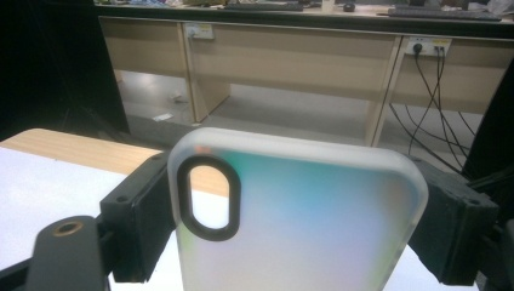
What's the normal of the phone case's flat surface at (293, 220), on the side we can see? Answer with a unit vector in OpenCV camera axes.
[-0.11, 0.42, -0.90]
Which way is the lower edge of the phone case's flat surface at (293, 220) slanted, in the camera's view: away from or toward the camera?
away
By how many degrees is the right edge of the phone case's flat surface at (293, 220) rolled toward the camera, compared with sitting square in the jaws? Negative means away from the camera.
6
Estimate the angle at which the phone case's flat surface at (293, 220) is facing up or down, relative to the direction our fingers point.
down by 7 deg
